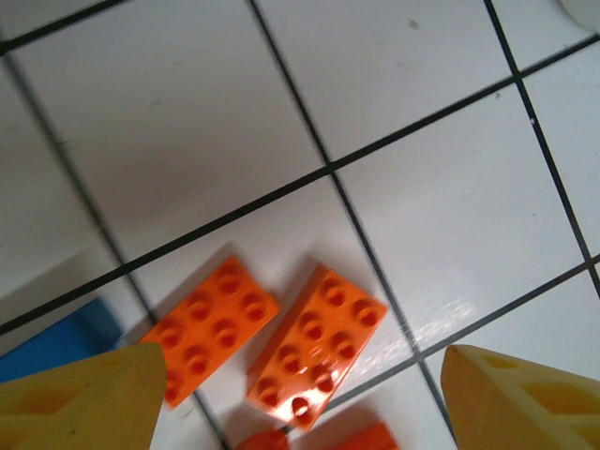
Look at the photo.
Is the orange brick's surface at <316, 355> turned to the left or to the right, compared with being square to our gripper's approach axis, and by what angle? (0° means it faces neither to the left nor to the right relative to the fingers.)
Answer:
5° right.
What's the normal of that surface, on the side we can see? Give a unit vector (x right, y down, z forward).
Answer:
x=0.07, y=0.03, z=-1.00
